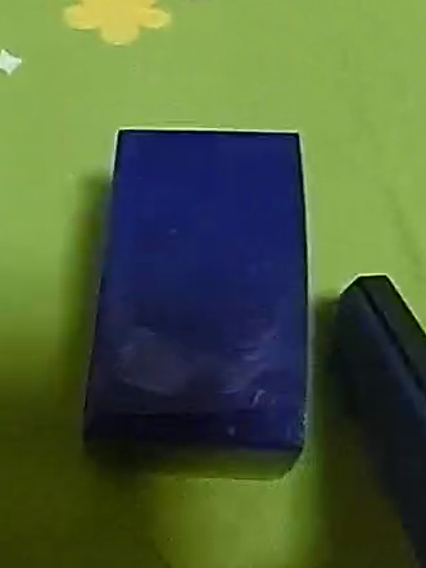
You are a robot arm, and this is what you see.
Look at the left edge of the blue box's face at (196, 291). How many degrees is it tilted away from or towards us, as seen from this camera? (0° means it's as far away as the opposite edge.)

6° towards

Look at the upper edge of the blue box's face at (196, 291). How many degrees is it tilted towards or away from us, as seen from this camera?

19° away

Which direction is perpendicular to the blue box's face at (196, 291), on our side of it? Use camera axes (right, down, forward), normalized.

x=0.12, y=-0.33, z=-0.93

